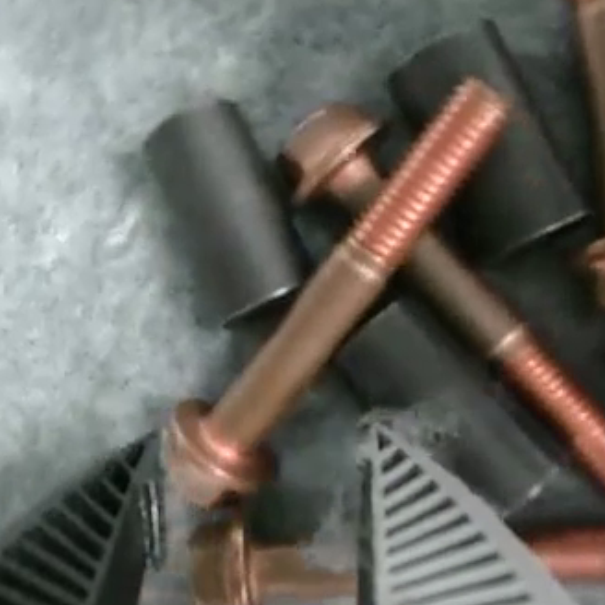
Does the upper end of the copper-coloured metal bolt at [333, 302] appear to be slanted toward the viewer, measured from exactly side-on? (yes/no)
yes
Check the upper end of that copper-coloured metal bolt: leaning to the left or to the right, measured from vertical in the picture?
right
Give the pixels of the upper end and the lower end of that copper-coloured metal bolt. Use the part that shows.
[494, 92] and [184, 495]
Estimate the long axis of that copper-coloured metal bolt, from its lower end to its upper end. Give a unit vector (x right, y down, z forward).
x=0.59, y=-0.79, z=-0.19
